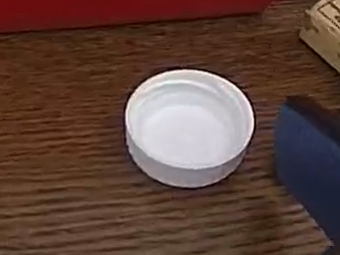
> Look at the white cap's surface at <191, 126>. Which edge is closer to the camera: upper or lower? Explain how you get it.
Normal (right, down, forward): x=0.06, y=-0.61, z=-0.79
Result: the lower edge
